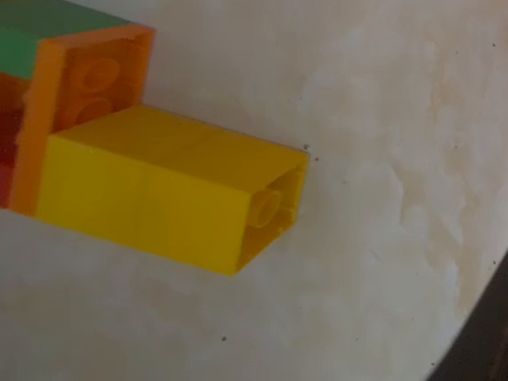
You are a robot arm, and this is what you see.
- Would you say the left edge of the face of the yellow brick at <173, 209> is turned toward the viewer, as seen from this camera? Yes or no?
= no
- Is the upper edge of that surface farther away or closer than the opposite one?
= closer
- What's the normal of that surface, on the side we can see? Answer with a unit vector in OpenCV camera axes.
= (-0.60, 0.42, -0.68)
